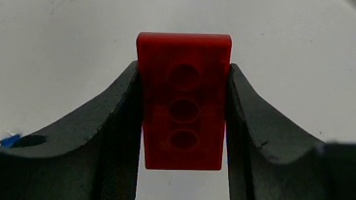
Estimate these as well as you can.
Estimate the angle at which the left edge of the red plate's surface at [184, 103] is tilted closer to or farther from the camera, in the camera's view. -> 1 deg farther from the camera
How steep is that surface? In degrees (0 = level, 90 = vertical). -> 45 deg
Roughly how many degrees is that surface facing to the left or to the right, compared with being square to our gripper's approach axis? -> 2 deg to the right
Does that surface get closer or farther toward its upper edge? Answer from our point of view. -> closer
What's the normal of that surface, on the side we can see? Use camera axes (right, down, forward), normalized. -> x=-0.03, y=0.57, z=-0.82
